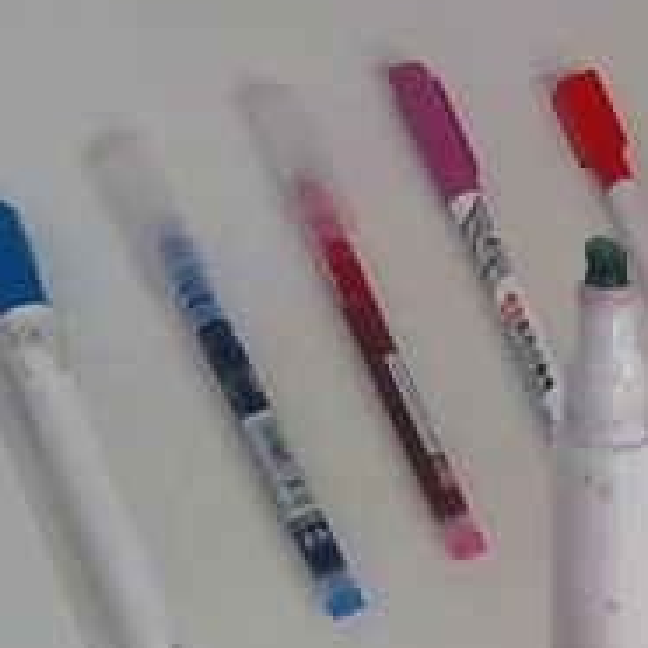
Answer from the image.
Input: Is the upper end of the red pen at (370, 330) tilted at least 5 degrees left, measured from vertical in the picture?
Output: yes
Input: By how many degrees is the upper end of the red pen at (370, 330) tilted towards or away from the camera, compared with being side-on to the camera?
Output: away by 23 degrees
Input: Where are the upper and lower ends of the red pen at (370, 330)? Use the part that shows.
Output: (262, 81) and (471, 558)
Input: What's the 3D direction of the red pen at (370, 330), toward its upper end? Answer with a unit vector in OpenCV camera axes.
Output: [-0.35, -0.85, 0.40]
